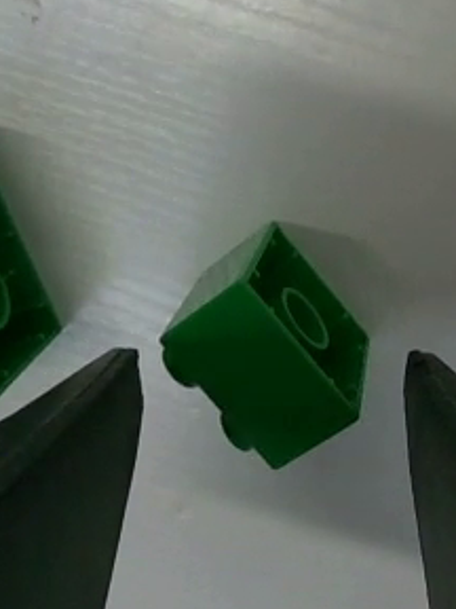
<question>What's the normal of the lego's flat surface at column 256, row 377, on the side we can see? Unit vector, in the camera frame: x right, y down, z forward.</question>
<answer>x=-0.19, y=0.38, z=-0.91</answer>
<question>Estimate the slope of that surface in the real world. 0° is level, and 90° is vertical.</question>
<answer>1 degree.</answer>
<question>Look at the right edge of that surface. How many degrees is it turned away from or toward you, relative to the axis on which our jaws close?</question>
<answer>6 degrees toward.</answer>
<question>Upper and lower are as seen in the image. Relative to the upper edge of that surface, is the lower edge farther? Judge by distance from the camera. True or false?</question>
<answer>True.</answer>
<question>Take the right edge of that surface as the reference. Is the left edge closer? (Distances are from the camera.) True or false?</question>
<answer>False.</answer>
